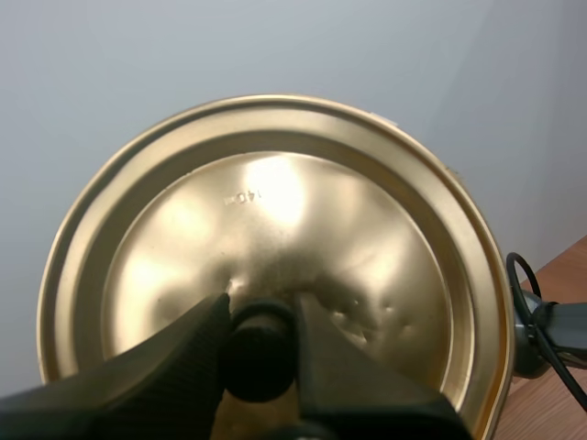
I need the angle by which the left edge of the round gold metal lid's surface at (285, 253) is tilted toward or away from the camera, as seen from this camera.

Away by 4 degrees.

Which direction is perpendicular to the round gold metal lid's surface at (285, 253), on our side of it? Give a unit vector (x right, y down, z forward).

[-0.05, 0.01, -1.00]

